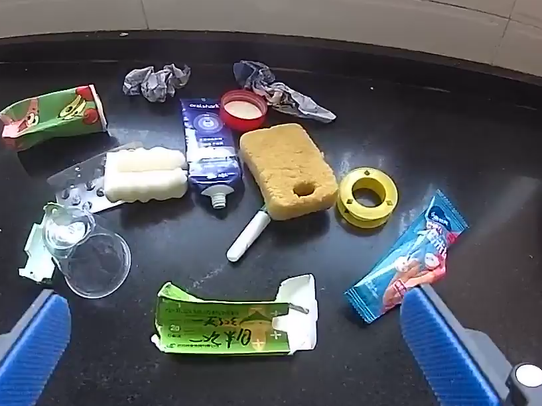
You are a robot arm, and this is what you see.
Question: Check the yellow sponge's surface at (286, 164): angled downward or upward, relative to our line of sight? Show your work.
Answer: Normal (right, down, forward): (-0.01, -0.62, -0.79)
Result: upward

